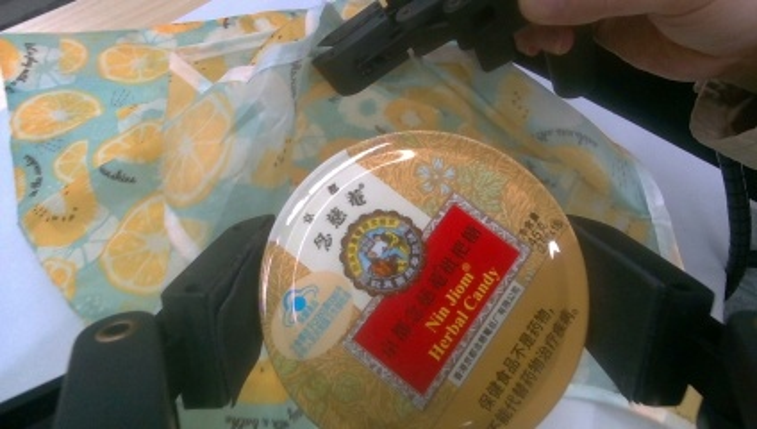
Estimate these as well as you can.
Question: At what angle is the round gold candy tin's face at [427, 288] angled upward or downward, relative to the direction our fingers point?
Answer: upward by 22°

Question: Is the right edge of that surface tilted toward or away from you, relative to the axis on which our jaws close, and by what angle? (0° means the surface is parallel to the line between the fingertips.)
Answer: away from me by 1°

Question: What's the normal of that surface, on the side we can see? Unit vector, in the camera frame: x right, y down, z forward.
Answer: (0.02, -0.08, -1.00)

